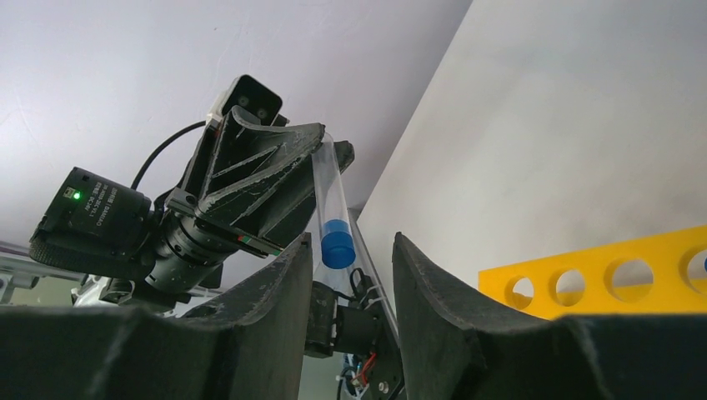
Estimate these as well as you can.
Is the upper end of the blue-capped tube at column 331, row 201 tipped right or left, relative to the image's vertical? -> Left
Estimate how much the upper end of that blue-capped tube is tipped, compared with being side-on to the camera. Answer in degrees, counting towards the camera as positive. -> -51
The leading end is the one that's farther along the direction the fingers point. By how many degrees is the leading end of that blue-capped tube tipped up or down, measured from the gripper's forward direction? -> Down by 10°
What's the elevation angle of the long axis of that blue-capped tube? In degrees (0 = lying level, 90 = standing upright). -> 3°
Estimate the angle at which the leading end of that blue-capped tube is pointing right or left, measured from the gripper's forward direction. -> Left by 9°
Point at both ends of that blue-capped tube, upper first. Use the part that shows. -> column 321, row 134 and column 340, row 268
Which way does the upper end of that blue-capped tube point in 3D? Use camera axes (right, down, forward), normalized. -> (-0.14, -0.65, 0.74)
